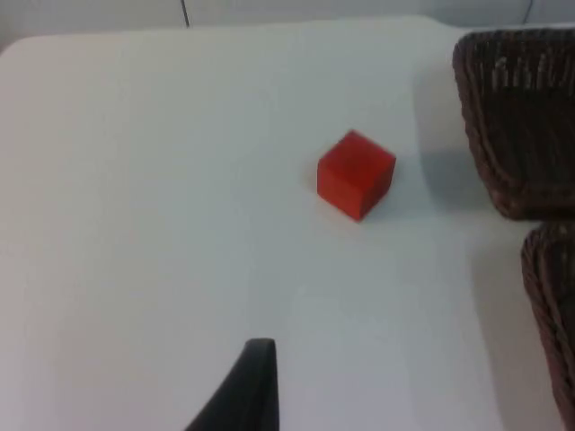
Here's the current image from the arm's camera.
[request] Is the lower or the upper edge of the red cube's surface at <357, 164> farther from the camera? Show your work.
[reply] Normal (right, down, forward): [-0.06, -0.53, -0.85]
Result: Upper.
